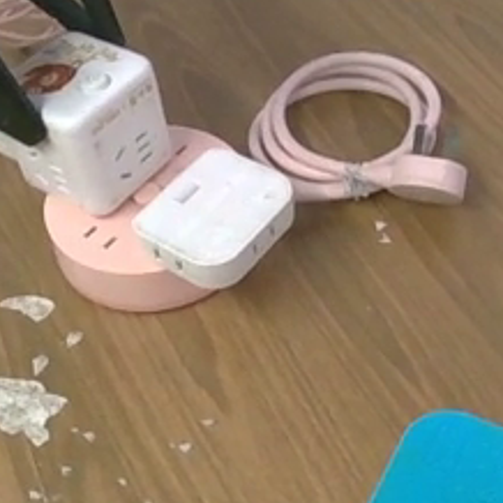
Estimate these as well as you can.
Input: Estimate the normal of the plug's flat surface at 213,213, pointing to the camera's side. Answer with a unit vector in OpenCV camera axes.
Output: [-0.09, -0.65, -0.75]
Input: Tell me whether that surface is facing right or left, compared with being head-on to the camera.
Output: Left
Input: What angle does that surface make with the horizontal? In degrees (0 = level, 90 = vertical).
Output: 1 deg
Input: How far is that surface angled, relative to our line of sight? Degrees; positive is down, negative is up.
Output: -44
